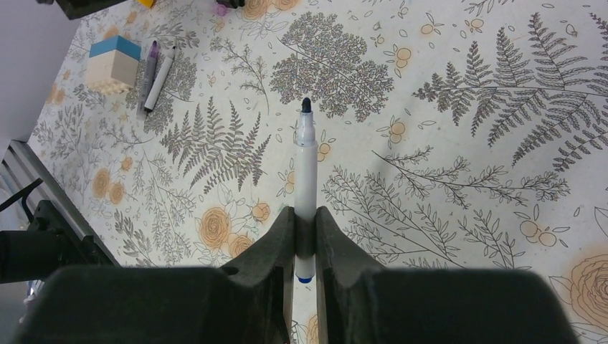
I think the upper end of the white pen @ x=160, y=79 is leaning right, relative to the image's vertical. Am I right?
Yes.
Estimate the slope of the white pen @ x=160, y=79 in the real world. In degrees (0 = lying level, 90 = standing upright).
2°.
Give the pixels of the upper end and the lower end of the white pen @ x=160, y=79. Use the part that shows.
x=174, y=46 and x=146, y=111
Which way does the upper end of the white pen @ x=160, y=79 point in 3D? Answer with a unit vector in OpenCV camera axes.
x=0.38, y=-0.92, z=0.01
